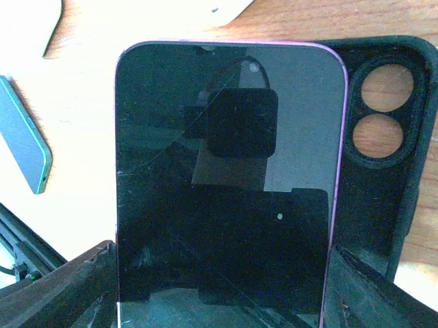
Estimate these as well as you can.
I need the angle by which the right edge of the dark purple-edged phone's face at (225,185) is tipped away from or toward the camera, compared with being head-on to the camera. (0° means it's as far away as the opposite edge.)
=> 1° toward.
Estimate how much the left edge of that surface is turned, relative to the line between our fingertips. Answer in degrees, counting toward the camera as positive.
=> -1
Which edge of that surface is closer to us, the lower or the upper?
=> Upper.
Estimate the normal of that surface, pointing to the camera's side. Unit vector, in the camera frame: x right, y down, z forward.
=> x=-0.04, y=0.14, z=-0.99
